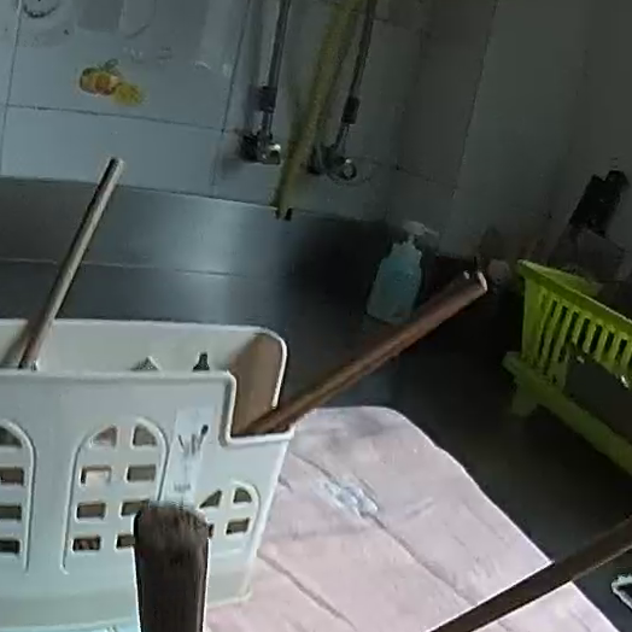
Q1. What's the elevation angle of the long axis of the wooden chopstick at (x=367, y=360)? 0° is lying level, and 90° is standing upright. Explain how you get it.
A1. Ends: left (x=248, y=443); right (x=486, y=279)
Axis, right to left (right, down, forward): x=-0.76, y=0.57, z=0.31
Up: x=0.25, y=-0.93, z=-0.26
Result: 53°

